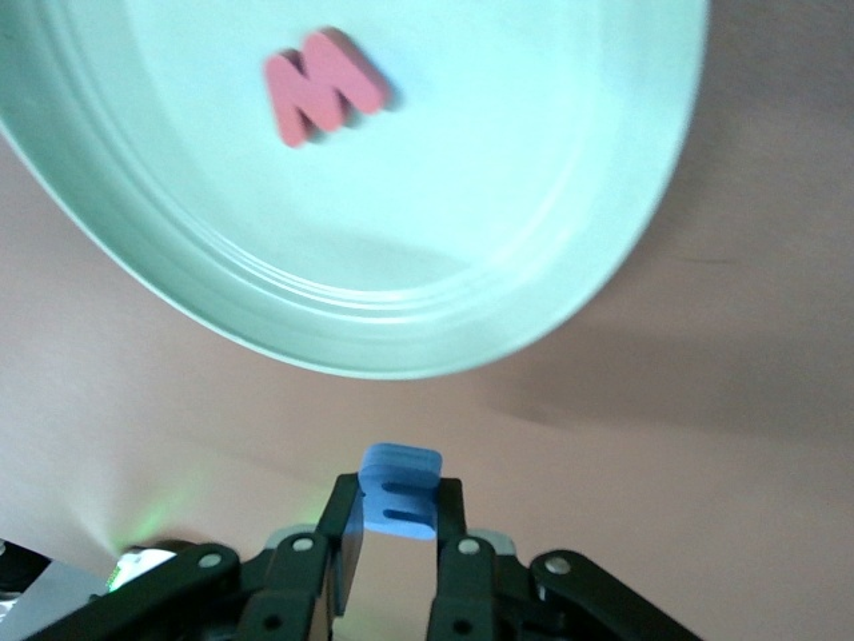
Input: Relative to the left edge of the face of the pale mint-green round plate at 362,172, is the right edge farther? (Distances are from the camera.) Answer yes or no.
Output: No
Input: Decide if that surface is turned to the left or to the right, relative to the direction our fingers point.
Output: Left
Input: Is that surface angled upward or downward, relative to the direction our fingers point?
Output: Down
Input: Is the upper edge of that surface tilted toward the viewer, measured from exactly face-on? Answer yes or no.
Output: Yes
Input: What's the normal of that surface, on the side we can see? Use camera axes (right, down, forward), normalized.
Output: [-0.30, 0.61, -0.74]
